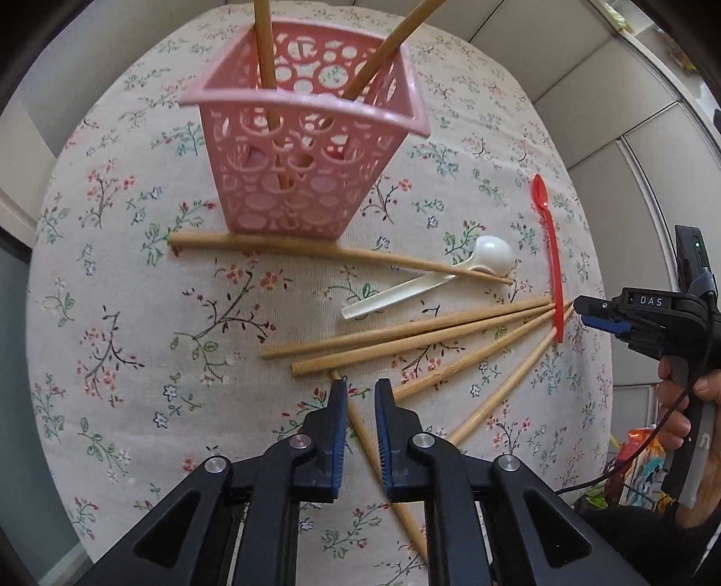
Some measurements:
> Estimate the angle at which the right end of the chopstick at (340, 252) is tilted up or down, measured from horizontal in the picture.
7 degrees down.
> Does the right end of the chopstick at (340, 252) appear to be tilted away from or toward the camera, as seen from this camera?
Away from the camera.
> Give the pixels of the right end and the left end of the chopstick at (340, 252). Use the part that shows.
(512, 282) and (167, 239)
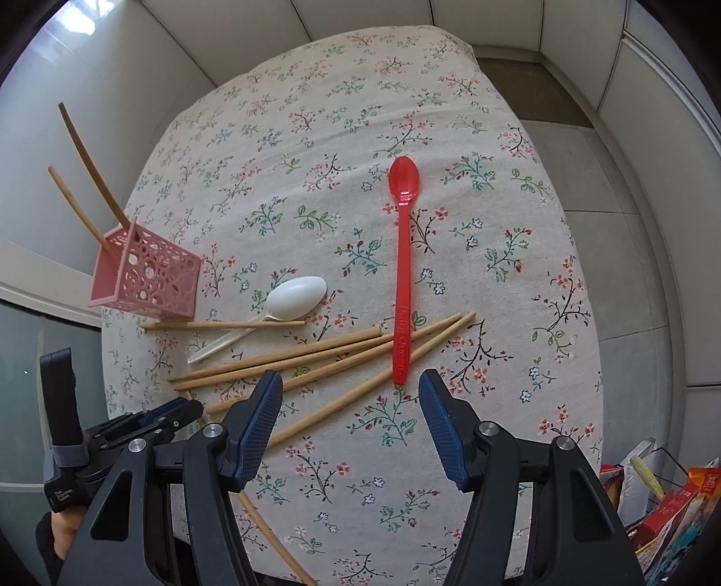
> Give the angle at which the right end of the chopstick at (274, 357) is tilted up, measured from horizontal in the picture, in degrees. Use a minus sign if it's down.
13
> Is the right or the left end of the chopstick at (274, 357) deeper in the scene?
The left end.
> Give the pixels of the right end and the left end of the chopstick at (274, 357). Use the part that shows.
(381, 330) and (167, 379)
